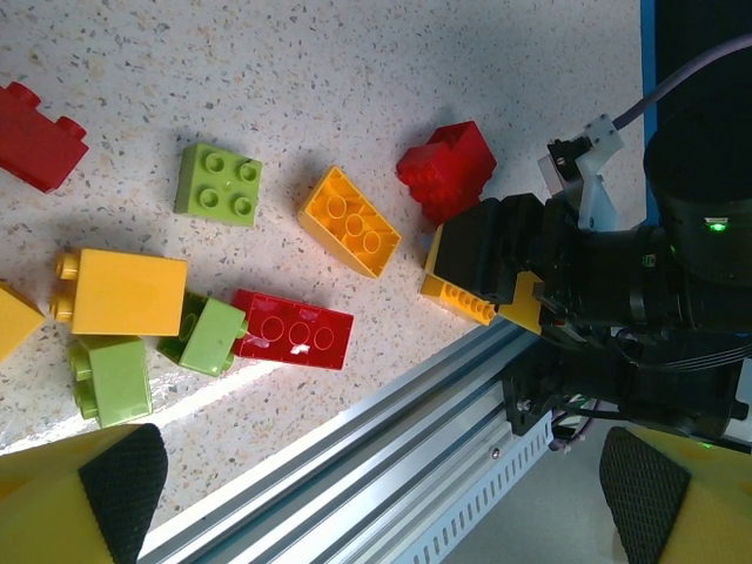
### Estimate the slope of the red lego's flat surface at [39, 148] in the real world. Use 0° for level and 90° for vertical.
0 degrees

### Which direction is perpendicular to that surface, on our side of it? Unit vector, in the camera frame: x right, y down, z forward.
(0.65, 0.09, -0.75)

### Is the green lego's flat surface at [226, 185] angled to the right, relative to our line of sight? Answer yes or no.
Yes

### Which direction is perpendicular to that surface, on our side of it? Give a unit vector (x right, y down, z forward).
(0.63, 0.07, -0.78)

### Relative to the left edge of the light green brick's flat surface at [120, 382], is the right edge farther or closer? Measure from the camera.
Farther

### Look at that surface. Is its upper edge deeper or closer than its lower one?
Closer

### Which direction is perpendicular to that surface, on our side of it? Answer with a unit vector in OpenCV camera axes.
(0.65, 0.09, -0.75)

